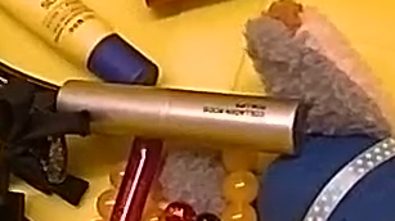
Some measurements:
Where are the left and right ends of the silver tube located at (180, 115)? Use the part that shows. (56, 97) and (304, 131)
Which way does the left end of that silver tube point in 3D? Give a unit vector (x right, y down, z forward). x=-0.92, y=-0.12, z=0.38
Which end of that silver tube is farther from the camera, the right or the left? left
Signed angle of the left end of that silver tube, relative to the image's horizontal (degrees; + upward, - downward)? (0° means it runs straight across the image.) 8
